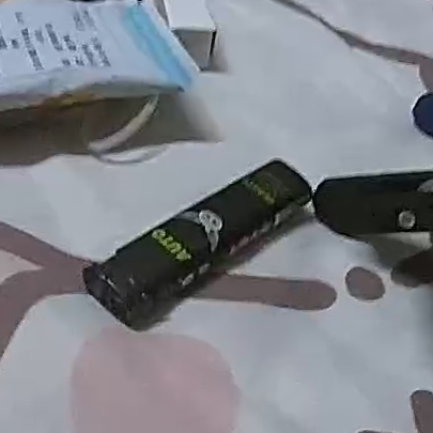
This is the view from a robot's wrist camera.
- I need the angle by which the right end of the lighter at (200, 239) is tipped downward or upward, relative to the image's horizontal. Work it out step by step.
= Ends: right (301, 172); left (99, 309)
Result: 34 degrees up.
